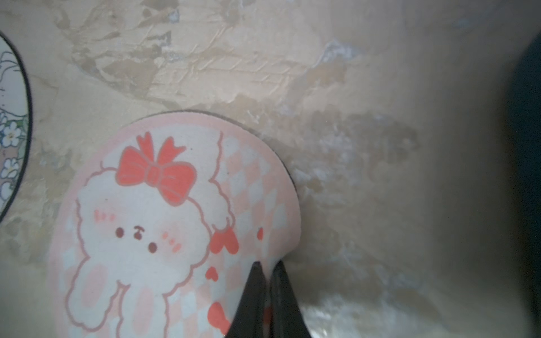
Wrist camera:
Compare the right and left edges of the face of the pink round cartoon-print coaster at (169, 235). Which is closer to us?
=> The right edge.
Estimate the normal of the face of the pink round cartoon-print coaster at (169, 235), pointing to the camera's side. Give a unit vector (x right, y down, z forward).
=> [-0.13, -0.07, -0.99]
